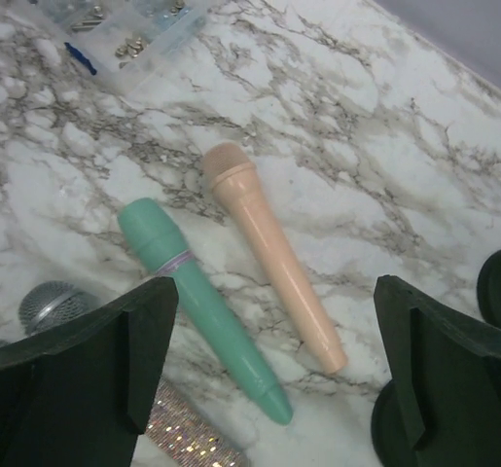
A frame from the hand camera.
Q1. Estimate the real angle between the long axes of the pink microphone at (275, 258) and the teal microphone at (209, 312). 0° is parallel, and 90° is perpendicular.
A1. 5°.

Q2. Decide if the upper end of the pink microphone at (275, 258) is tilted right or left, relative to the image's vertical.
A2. Left.

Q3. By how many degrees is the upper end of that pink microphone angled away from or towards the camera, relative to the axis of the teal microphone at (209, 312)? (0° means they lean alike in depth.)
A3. Towards by 2°.

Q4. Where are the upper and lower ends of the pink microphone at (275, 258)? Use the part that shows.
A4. (213, 147) and (339, 370)

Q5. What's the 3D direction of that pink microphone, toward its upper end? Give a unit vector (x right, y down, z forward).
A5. [-0.49, -0.87, 0.01]

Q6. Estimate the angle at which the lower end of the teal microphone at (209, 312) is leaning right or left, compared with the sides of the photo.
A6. Right by 35°.

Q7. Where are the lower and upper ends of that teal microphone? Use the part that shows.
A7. (286, 424) and (133, 202)

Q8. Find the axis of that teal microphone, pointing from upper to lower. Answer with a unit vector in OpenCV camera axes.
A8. [0.56, 0.83, -0.05]

